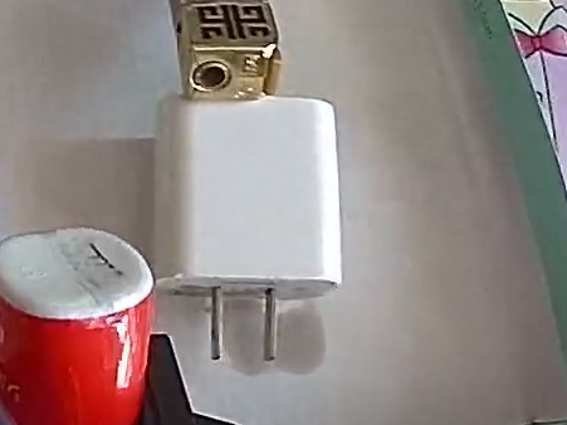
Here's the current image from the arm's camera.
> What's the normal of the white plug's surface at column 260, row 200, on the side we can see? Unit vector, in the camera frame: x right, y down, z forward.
x=0.24, y=-0.23, z=-0.94
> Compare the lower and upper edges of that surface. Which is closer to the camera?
The lower edge
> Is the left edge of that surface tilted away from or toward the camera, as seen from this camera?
Toward the camera
